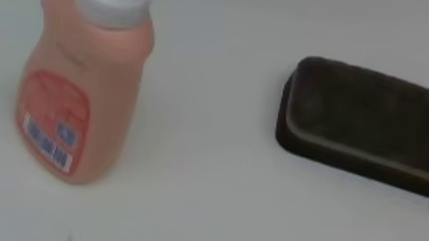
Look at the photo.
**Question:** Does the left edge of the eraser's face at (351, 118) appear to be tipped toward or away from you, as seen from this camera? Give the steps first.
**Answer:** Normal (right, down, forward): x=0.25, y=-0.54, z=-0.81
Result: toward me

